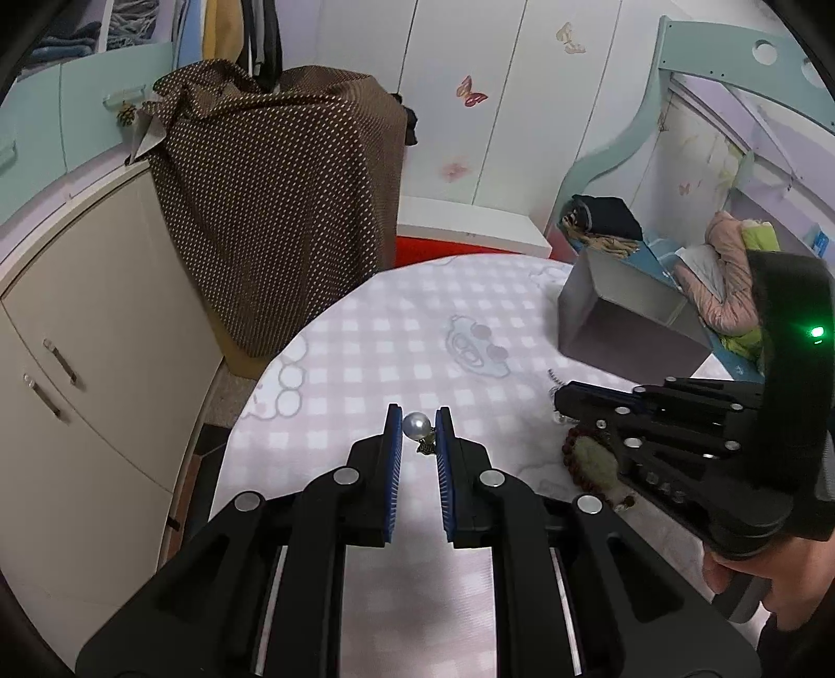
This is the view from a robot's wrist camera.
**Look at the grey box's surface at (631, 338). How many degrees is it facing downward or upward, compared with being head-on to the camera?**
Down by 40 degrees

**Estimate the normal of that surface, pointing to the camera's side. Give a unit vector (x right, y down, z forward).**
(-0.34, 0.64, -0.69)

